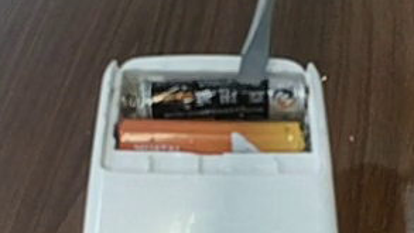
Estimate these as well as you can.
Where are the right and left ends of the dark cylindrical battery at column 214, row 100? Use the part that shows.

column 305, row 100 and column 122, row 99

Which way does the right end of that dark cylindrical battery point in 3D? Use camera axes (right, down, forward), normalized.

[1.00, 0.01, -0.01]

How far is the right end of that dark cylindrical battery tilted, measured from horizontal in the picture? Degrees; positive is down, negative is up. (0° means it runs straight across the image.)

0

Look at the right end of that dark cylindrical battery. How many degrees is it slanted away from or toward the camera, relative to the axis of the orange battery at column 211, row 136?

1 degree away from the camera.

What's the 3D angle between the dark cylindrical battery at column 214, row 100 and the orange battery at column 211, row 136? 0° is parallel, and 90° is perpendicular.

2 degrees.

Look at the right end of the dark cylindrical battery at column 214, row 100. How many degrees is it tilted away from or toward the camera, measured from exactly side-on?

0 degrees.

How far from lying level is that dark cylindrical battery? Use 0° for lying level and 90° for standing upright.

32 degrees.

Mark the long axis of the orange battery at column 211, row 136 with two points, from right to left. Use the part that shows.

column 304, row 139 and column 118, row 132

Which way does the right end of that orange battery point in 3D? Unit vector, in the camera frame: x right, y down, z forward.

[1.00, 0.04, -0.02]

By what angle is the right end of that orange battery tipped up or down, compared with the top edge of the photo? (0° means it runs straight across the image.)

2 degrees down.

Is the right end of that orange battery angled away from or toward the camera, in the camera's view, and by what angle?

1 degree toward the camera.

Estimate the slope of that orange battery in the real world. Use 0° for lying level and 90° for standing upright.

33 degrees.

